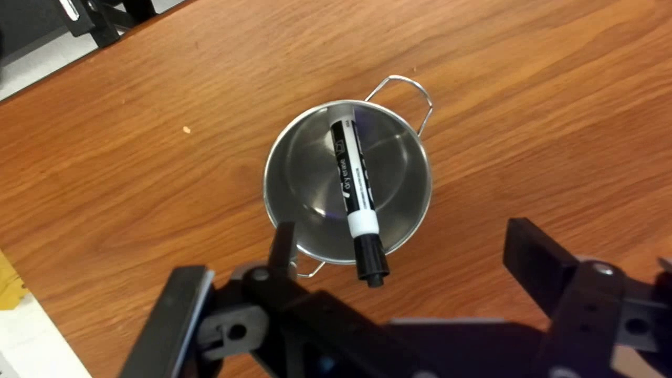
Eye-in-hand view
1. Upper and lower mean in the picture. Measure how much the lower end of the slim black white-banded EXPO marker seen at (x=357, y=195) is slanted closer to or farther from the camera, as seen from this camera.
15 degrees closer to the camera
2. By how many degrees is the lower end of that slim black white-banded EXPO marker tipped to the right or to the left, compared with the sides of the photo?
12 degrees to the right
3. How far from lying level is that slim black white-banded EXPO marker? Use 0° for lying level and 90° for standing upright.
31 degrees
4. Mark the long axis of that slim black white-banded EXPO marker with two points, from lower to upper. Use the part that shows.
(x=377, y=286) and (x=337, y=104)
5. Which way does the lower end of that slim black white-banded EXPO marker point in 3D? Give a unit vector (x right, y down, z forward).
[0.19, 0.94, -0.27]
